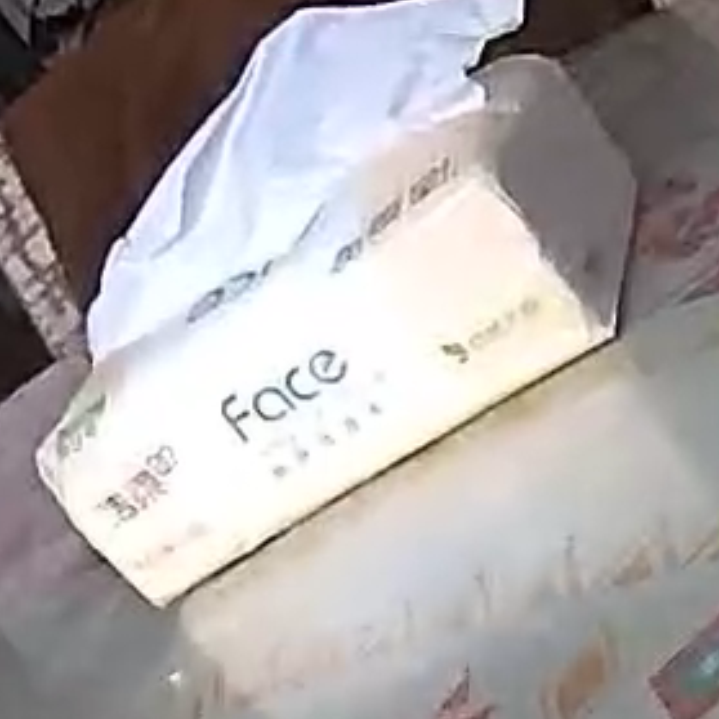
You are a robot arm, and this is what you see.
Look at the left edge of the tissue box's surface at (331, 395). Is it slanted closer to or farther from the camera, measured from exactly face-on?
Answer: Farther.
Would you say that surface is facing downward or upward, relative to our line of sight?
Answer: Down.
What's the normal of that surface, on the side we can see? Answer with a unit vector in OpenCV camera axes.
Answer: (-0.22, 0.46, -0.86)
